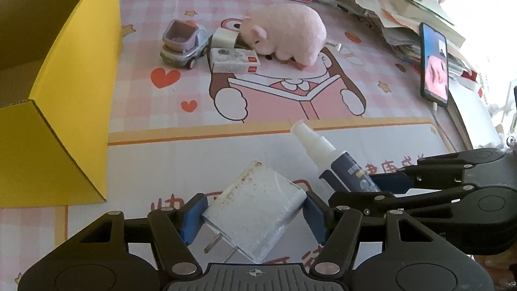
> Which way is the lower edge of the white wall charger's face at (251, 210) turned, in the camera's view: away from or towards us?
towards us
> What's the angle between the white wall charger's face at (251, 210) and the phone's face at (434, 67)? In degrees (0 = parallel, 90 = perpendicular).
32 deg
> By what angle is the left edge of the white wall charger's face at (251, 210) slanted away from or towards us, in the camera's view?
0 deg
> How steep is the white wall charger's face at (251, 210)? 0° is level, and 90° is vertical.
12 deg
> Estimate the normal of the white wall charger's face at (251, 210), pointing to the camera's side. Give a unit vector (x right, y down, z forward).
(0.02, -0.55, -0.83)
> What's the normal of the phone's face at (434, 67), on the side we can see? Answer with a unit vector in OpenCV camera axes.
(0.09, -0.03, -1.00)
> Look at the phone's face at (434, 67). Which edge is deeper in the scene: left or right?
the right edge
